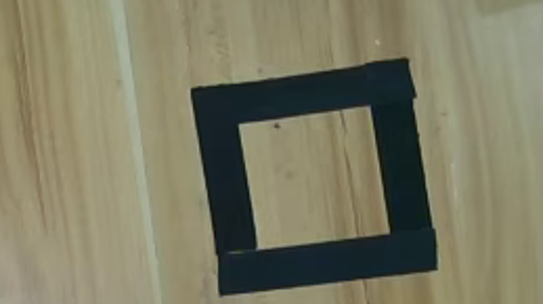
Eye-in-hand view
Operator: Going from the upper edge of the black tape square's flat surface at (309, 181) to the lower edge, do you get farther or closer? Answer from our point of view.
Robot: Closer.
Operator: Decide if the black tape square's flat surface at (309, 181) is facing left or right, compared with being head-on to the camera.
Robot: Right.
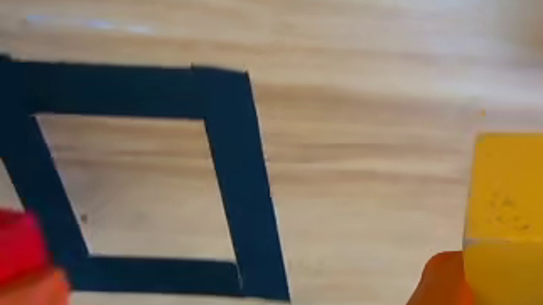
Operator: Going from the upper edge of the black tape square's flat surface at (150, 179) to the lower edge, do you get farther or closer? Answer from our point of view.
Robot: Farther.
